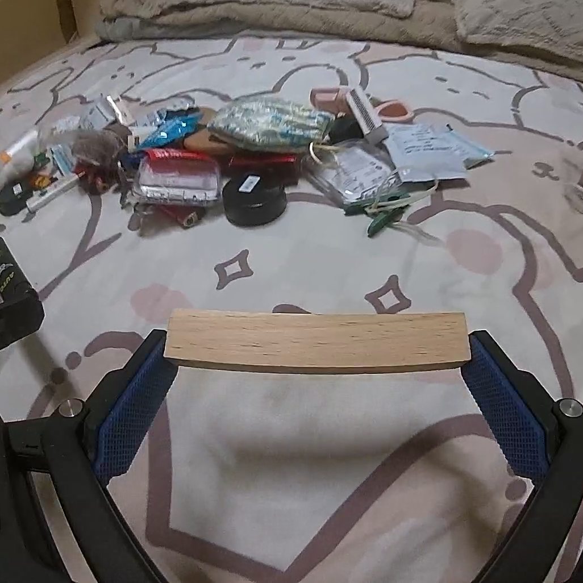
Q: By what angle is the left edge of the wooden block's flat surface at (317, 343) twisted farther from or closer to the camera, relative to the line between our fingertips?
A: closer to the camera by 3°
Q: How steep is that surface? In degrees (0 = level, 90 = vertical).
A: 14°
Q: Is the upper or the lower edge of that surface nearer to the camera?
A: the lower edge
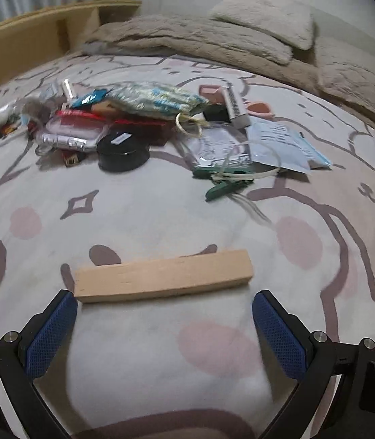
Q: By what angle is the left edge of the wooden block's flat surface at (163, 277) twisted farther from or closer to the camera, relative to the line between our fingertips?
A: 0°
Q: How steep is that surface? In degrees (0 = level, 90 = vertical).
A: 5°
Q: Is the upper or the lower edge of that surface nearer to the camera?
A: the lower edge
